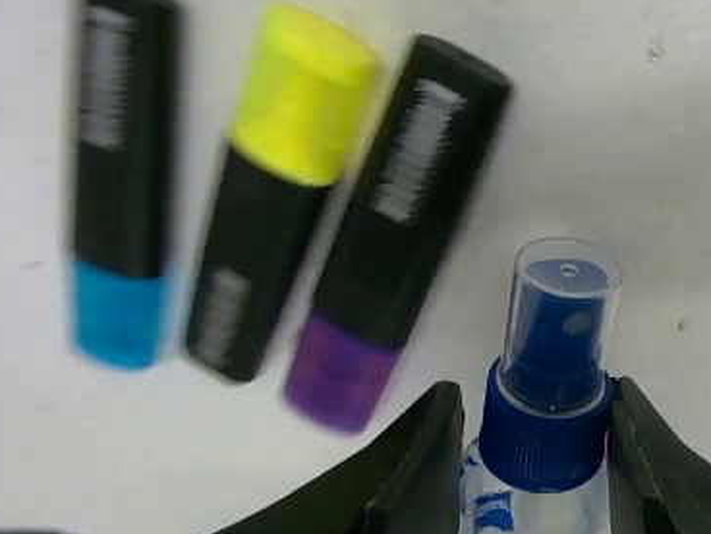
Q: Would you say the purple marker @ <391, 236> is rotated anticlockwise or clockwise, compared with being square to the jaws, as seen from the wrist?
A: clockwise
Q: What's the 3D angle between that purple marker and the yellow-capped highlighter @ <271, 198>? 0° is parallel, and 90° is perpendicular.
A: 5°
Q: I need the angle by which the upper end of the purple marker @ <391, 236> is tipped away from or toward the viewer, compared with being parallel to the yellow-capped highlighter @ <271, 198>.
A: away by 5°
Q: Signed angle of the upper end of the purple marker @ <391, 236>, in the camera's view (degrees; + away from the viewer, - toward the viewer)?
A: -31
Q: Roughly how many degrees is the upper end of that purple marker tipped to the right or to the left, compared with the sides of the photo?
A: right by 23°
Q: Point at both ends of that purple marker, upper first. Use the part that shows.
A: <468, 53> and <314, 420>
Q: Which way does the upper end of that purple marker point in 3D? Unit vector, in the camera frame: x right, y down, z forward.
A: (0.31, -0.79, -0.53)
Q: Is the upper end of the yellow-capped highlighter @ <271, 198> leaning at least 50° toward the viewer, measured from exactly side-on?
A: no
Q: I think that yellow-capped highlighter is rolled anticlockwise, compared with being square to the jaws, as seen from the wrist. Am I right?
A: no
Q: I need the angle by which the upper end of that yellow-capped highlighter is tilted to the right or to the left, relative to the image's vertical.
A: right by 17°
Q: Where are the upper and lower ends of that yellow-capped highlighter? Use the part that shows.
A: <326, 19> and <216, 376>
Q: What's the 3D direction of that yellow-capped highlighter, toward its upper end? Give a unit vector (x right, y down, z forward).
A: (0.30, -0.74, -0.60)
